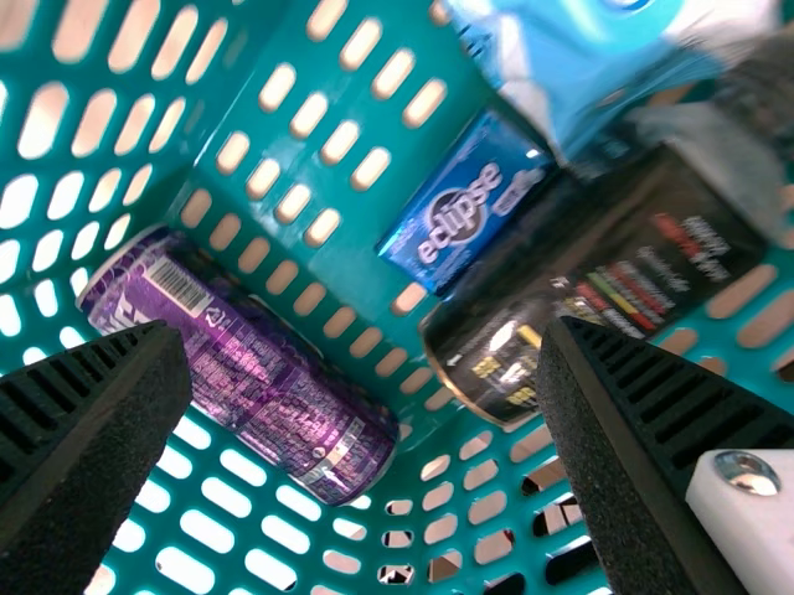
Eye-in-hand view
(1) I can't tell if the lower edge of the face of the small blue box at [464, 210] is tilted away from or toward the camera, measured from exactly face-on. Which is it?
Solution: away
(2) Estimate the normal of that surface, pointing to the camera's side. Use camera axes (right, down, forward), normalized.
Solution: [-0.13, 0.39, -0.91]
